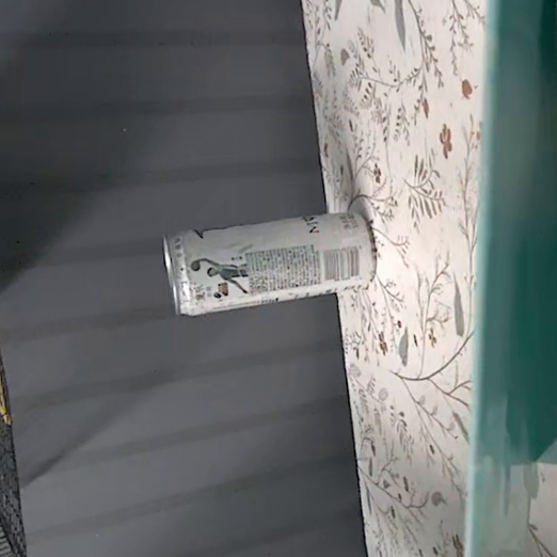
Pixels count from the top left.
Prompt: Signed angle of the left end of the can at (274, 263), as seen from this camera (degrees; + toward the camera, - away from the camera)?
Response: 11

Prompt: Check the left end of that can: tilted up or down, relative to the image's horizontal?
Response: Down

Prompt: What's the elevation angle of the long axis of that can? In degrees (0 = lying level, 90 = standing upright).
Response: 88 degrees

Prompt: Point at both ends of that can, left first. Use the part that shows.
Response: (169, 282) and (373, 245)

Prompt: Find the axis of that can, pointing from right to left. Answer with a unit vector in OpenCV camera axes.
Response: (-0.97, 0.18, -0.18)

